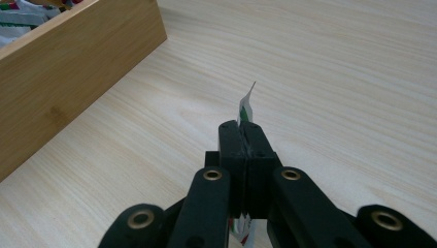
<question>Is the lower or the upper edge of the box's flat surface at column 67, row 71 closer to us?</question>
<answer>upper</answer>
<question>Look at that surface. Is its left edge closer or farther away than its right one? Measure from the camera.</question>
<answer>closer</answer>
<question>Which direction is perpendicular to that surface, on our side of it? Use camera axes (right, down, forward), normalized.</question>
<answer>(0.84, 0.41, -0.35)</answer>
